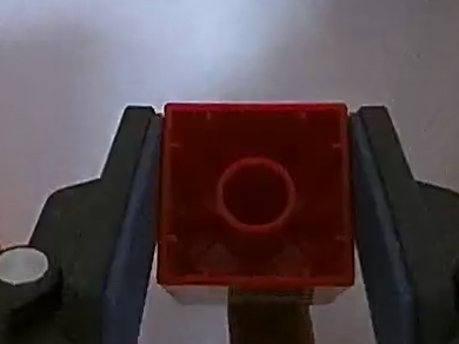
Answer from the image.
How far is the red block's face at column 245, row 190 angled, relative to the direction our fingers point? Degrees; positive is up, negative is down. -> 39
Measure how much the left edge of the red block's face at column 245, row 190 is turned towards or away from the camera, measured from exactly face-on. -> towards the camera by 3°
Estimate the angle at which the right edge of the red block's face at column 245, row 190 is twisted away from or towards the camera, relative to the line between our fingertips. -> away from the camera by 3°
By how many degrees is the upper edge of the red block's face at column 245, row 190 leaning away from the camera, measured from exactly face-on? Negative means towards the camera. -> 4
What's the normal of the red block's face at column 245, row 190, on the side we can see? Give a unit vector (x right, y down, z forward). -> x=0.03, y=-0.10, z=-0.99
